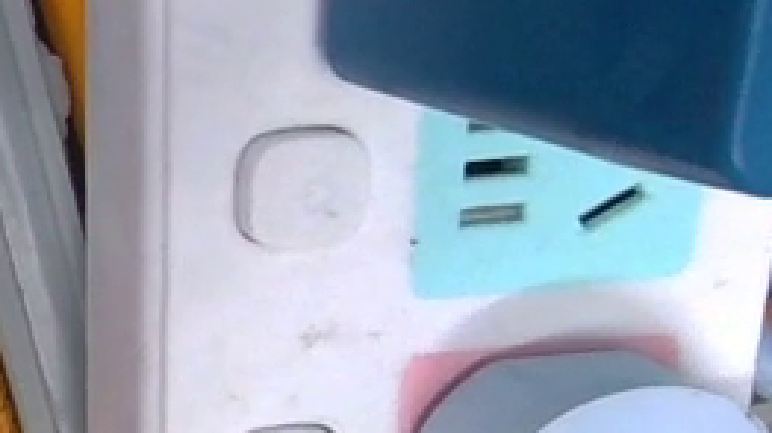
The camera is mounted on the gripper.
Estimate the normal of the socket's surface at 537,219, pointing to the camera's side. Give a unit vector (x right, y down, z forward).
[0.46, 0.27, -0.85]
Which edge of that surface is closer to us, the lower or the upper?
Upper.
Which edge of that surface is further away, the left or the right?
Right.
